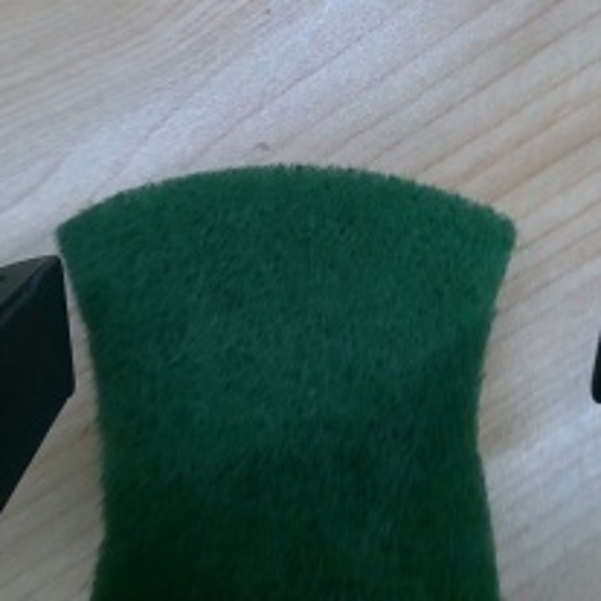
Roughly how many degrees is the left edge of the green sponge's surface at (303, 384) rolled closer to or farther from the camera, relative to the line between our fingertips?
1 deg farther

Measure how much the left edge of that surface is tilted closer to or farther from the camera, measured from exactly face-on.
2 deg closer

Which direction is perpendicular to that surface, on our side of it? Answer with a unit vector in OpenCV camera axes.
x=0.03, y=-0.07, z=-1.00

